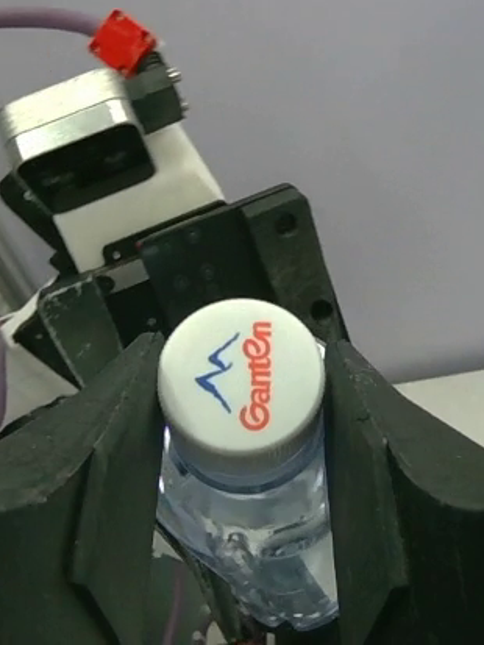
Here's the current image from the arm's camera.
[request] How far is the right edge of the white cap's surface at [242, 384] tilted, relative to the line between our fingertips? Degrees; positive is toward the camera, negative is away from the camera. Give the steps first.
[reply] Normal (right, down, forward): x=-0.06, y=-0.48, z=-0.87
Line between the fingertips: x=1.00, y=0.00, z=-0.02
Result: 3
